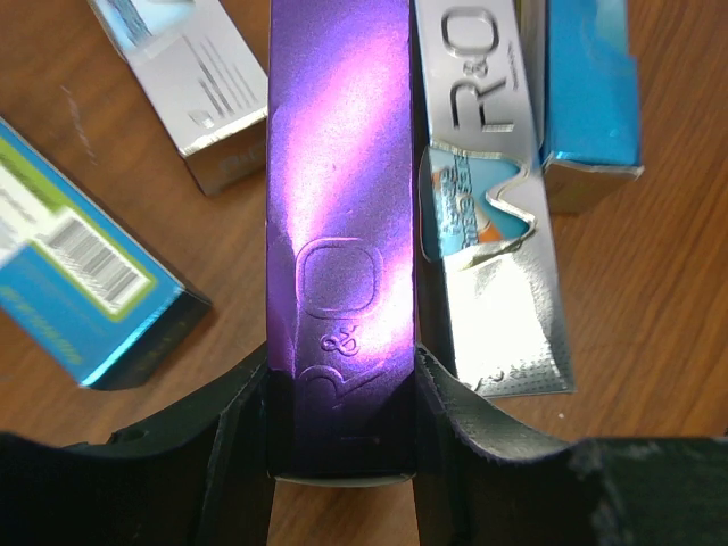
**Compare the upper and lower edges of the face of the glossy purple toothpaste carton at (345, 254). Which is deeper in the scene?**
upper

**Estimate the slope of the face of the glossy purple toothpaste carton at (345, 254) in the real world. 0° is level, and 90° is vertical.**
7°

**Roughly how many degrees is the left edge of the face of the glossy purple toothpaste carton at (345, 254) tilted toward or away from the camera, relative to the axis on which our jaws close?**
1° toward

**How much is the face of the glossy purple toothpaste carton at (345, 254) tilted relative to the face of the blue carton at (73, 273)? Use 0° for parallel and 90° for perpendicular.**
6°

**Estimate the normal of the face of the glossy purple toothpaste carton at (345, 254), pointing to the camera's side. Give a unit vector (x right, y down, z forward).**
x=0.01, y=-0.13, z=-0.99

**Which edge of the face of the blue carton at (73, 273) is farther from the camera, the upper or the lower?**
upper

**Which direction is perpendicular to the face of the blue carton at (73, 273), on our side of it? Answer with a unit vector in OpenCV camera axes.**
x=0.07, y=-0.23, z=-0.97

